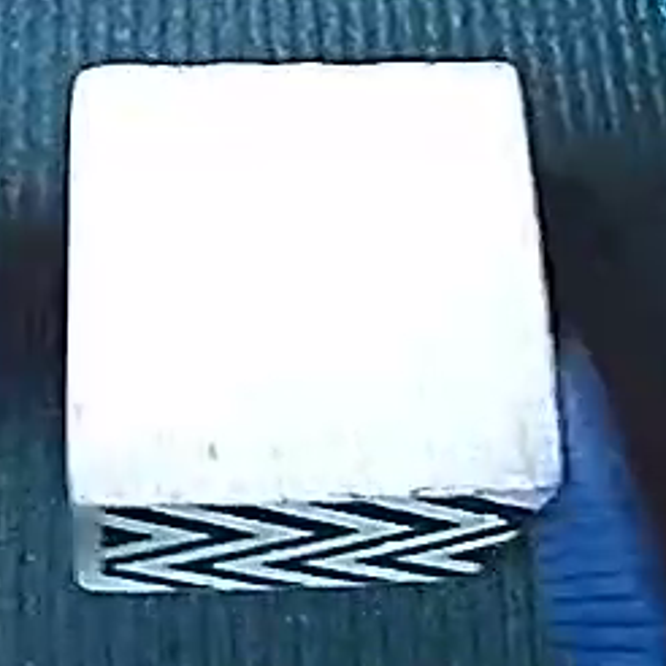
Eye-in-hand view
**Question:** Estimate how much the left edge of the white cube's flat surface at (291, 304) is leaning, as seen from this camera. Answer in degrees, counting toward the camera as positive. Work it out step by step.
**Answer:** Normal (right, down, forward): x=0.12, y=-0.31, z=-0.94
Result: 6

